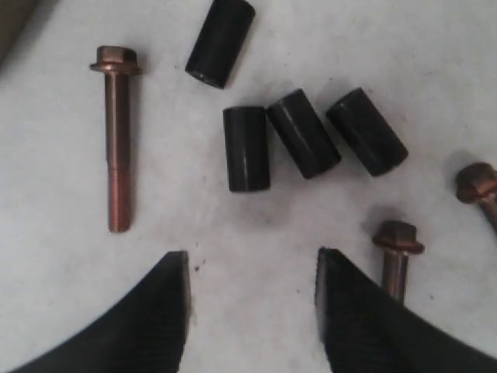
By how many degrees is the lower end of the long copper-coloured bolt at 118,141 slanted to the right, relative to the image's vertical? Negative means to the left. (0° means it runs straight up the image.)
1
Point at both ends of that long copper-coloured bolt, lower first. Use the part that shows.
120,232 and 116,46
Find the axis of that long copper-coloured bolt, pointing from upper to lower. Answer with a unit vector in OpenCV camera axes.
x=-0.02, y=0.98, z=0.18
